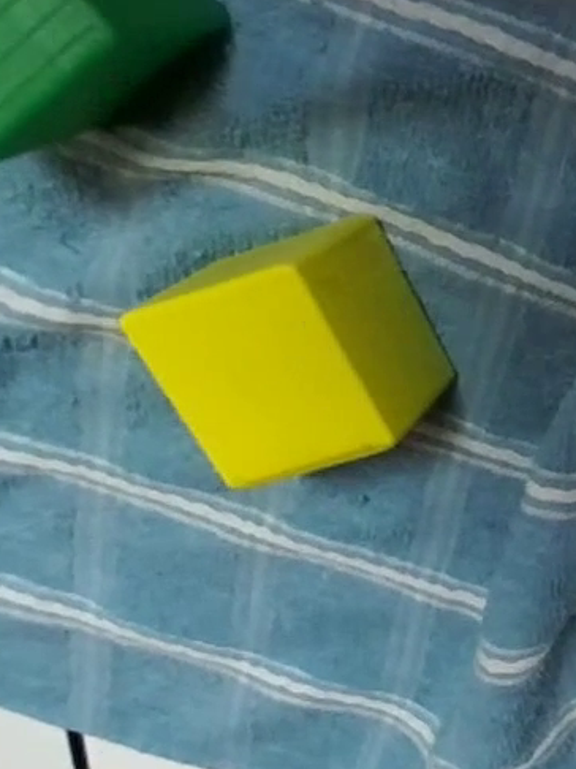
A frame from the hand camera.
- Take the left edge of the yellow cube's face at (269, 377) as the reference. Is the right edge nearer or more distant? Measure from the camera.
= Nearer
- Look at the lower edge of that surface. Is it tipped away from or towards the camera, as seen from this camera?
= Away
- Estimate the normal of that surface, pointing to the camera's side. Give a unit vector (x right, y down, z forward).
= x=-0.40, y=0.37, z=-0.84
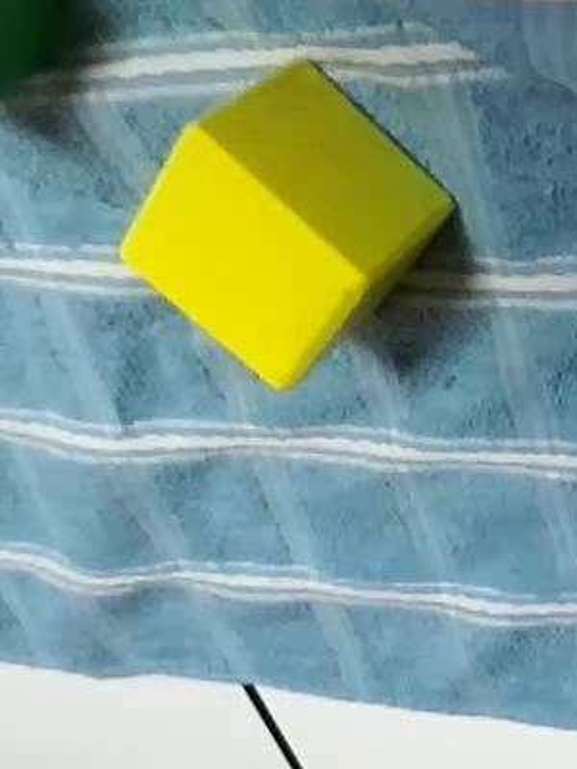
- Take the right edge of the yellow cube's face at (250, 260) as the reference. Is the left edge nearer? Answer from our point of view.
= No
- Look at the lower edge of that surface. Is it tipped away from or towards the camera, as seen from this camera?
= Away
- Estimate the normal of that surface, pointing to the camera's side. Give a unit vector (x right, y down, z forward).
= x=-0.52, y=0.47, z=-0.72
